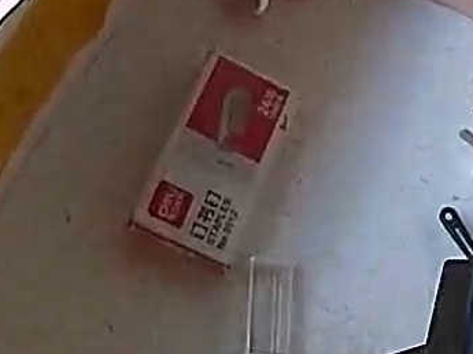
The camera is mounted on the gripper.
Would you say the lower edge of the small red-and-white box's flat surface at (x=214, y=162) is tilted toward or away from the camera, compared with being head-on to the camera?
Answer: toward the camera
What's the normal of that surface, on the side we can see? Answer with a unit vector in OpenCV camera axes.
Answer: (0.20, -0.23, -0.95)
